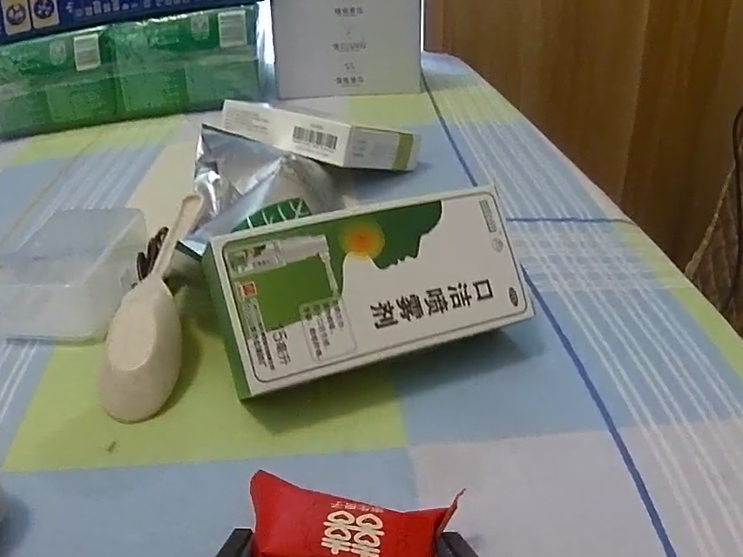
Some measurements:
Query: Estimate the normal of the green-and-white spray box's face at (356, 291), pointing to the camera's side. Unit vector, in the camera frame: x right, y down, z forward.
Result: [0.32, -0.26, -0.91]
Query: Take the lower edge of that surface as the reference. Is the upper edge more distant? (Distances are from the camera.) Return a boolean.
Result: true
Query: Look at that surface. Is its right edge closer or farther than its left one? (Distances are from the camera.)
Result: farther
